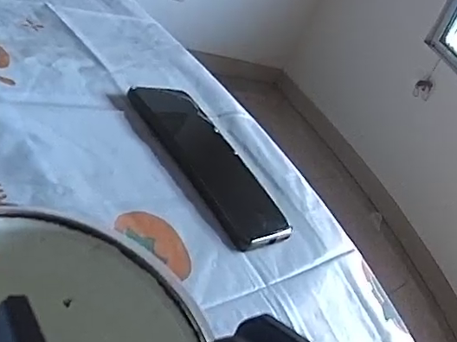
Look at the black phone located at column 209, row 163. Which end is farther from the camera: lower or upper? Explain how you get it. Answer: Ends: upper column 138, row 80; lower column 273, row 251
Axis, lower to upper (right, down, forward): (-0.61, -0.72, 0.32)
Result: upper
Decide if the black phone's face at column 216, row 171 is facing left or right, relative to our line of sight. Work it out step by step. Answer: Normal (right, down, forward): (0.58, -0.69, -0.44)
Result: right
